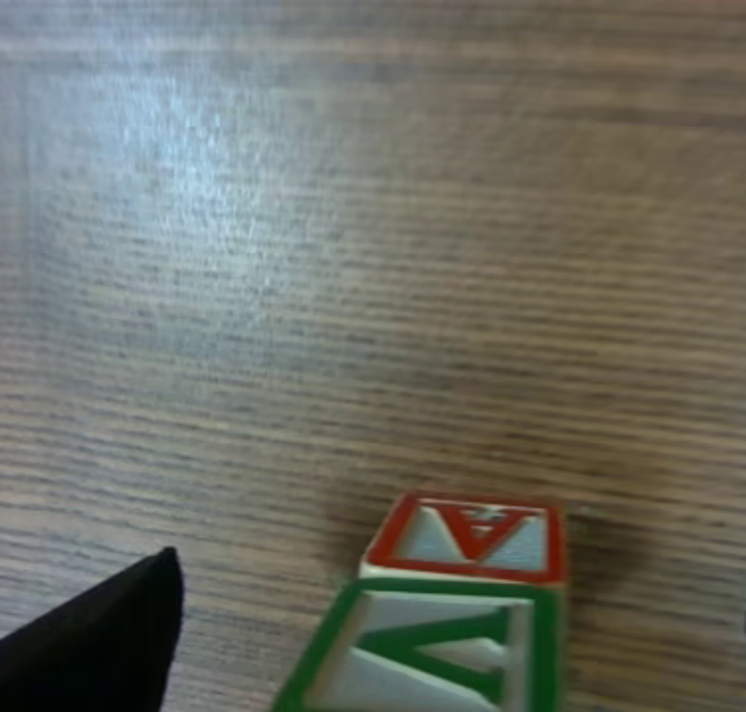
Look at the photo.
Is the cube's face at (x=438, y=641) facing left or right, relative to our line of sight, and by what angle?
Left by 4 deg

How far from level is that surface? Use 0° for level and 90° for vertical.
82 deg

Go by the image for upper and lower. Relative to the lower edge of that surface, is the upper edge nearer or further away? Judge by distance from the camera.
Further away

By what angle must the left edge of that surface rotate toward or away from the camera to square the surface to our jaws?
Turn it toward the camera by 2 deg

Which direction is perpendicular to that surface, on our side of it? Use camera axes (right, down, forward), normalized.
[-0.06, -0.96, -0.28]

